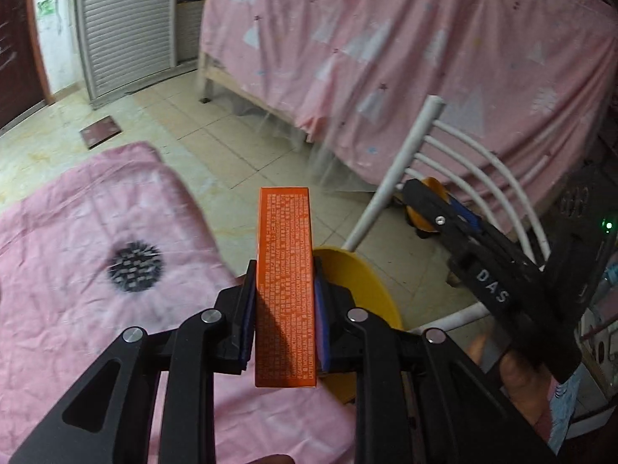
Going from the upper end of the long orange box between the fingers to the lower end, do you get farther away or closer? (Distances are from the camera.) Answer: Closer
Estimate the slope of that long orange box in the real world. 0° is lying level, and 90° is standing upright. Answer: 4 degrees
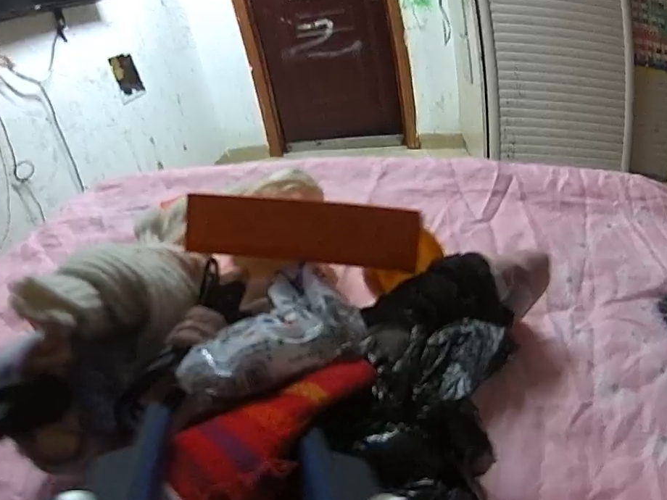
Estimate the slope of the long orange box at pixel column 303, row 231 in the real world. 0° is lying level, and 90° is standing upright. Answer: 10 degrees
